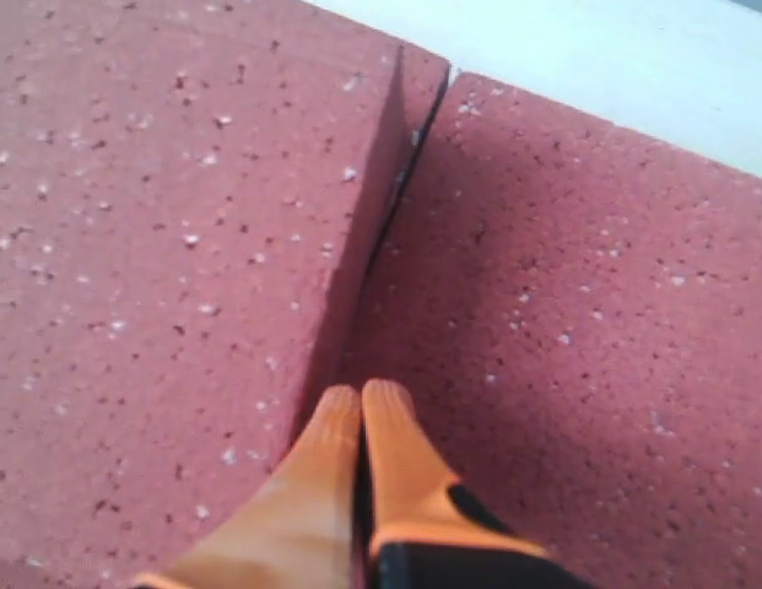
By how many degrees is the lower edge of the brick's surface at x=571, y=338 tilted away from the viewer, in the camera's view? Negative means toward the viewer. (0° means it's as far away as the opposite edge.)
0
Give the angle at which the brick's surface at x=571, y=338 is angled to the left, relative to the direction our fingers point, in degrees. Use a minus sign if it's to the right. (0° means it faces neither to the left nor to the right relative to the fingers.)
7
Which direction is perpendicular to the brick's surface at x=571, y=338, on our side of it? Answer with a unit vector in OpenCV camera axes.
x=-0.06, y=-0.06, z=-1.00
